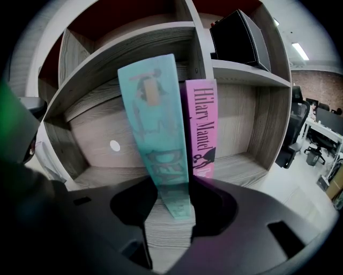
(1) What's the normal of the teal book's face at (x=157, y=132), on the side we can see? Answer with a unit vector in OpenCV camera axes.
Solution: [-0.05, 0.37, -0.93]
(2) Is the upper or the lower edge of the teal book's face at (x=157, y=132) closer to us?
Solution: Upper
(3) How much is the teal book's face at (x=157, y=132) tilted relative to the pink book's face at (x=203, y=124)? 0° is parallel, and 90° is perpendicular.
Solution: 5 degrees
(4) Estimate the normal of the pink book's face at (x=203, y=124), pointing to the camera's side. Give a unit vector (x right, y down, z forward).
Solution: [0.01, 0.41, -0.91]
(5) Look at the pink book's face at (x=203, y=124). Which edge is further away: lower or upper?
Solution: Lower
